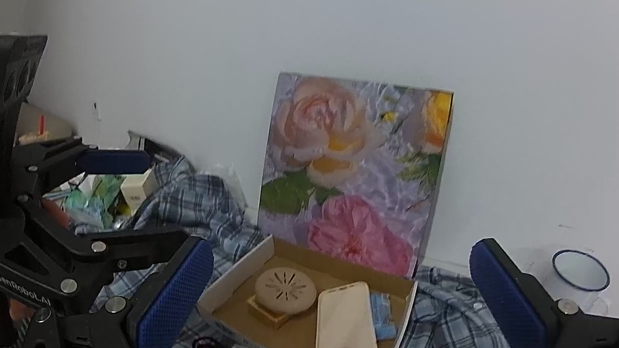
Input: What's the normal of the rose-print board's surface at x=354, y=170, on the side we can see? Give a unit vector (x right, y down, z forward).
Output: (-0.49, 0.08, -0.87)
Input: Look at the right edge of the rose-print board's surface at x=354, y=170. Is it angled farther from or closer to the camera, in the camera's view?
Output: Closer to the camera.
